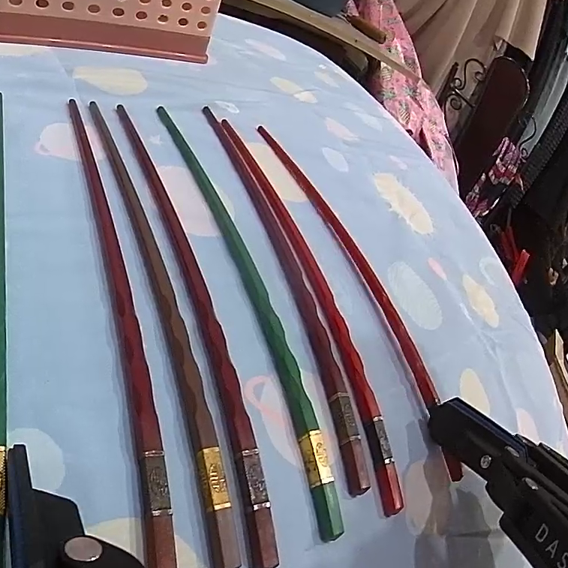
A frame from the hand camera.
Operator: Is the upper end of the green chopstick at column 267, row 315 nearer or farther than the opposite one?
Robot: farther
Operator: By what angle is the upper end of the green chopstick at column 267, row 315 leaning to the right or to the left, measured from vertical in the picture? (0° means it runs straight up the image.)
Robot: 22° to the left
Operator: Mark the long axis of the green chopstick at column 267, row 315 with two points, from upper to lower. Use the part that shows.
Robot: column 158, row 107 and column 333, row 540
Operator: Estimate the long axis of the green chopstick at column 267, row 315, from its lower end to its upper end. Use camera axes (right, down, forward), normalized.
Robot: (-0.39, -0.79, 0.47)
